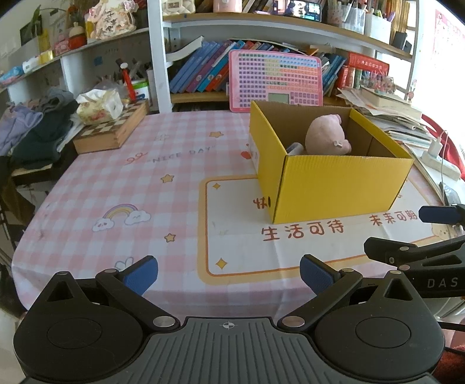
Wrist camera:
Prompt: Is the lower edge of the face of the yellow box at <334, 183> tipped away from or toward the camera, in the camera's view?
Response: away

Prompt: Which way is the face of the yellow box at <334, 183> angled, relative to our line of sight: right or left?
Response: right

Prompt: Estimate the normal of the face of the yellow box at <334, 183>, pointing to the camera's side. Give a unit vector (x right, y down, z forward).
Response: x=0.11, y=0.66, z=-0.74

